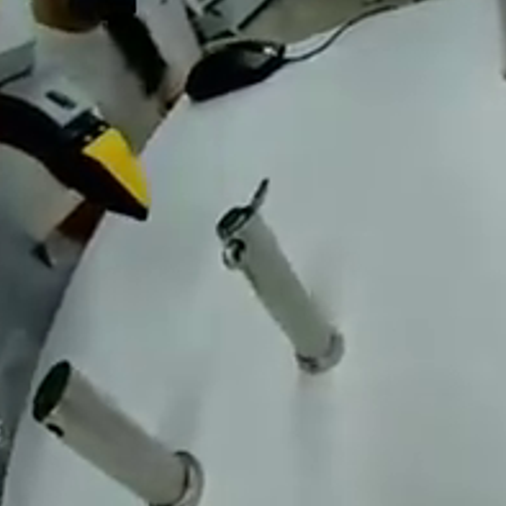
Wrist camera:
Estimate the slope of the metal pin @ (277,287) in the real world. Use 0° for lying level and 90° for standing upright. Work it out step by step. Ends: upper (226,207); lower (333,365)
Axis, lower to upper (right, down, forward): [-0.49, -0.69, -0.53]
Up: [-0.48, -0.71, -0.51]
Result: 88°
